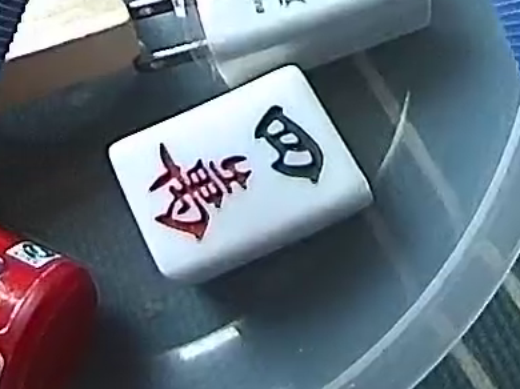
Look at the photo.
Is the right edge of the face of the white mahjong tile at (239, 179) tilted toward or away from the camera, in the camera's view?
toward
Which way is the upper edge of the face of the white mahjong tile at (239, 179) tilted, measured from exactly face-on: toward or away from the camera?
away
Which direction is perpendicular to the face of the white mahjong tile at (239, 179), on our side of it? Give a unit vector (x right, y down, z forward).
[-0.15, -0.14, -0.98]
